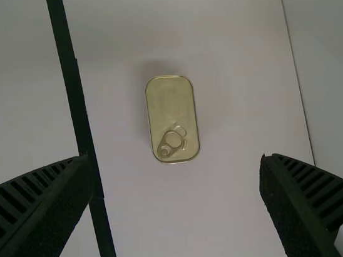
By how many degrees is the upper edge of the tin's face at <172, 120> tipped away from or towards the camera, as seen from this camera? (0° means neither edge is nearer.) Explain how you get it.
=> Normal (right, down, forward): x=0.08, y=-0.06, z=-0.99
Result: 6° away.
